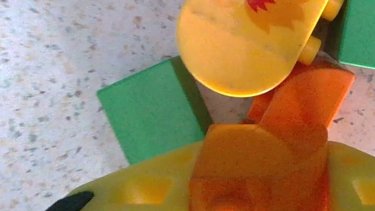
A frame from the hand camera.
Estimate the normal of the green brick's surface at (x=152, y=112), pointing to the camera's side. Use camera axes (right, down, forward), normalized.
[-0.29, 0.25, -0.93]
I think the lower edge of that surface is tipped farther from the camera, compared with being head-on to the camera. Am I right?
yes
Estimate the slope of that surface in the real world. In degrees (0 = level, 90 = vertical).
1 degree
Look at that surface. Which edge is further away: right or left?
left
